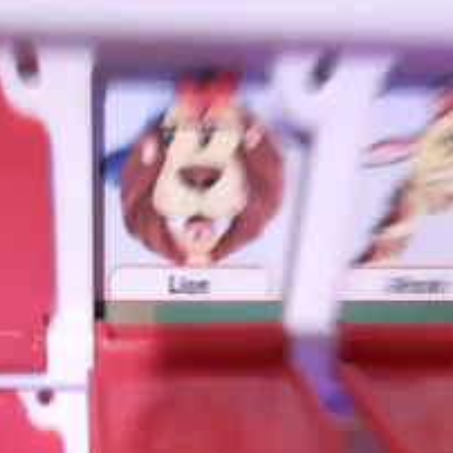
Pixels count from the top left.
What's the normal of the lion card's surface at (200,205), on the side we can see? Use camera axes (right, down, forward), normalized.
x=0.16, y=0.36, z=-0.92
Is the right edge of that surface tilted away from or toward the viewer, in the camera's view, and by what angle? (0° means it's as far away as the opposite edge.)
Away by 8°.
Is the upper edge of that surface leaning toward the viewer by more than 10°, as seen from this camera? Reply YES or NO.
YES
